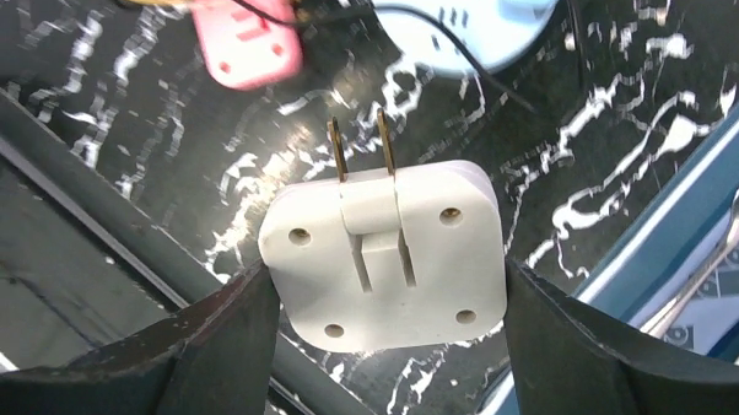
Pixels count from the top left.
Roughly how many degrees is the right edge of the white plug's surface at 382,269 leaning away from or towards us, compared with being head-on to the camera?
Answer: towards us by 3 deg
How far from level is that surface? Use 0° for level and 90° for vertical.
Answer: 26 deg
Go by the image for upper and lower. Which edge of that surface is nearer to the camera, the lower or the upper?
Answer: the upper edge
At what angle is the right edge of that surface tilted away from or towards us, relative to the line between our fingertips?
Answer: towards us by 1 deg
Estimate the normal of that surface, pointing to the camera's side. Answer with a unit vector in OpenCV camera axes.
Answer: (-0.07, 0.53, -0.85)
